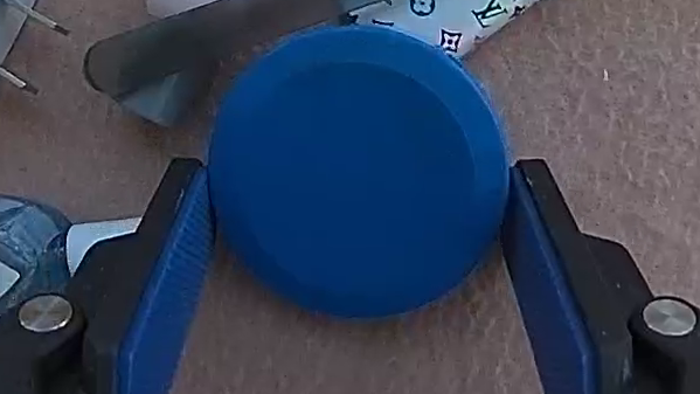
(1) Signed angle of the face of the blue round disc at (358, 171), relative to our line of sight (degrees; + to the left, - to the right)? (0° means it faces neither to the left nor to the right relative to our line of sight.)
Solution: 4
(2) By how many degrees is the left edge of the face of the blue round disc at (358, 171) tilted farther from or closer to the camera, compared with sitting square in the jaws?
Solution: Farther from the camera by 4°.
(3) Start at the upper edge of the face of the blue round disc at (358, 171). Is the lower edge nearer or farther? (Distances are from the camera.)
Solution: Farther.
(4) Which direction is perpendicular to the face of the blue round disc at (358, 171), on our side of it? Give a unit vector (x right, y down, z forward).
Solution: x=-0.08, y=0.23, z=-0.97
